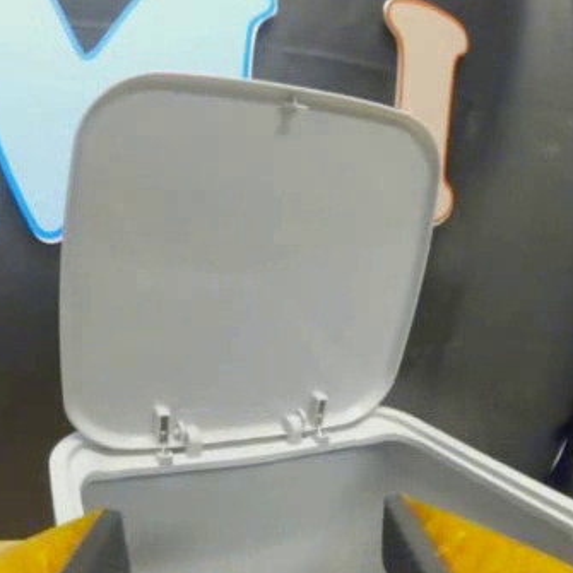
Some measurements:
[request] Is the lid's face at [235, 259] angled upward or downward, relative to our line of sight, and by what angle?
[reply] Down by 12 degrees.
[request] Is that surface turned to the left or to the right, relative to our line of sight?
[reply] Right.
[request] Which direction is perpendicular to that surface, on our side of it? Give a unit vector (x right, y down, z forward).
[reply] (0.44, 0.24, -0.87)
